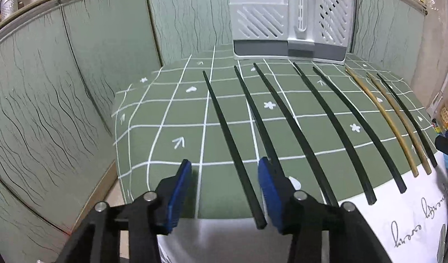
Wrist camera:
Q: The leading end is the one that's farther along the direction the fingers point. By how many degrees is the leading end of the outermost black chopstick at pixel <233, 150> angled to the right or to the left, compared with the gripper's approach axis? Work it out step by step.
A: Ends: upper <203, 71>; lower <263, 228>
Axis, lower to upper (right, down, forward): [-0.24, -0.66, 0.71]
Fingers: [-0.01, -0.32, 0.95]
Result: left by 15°
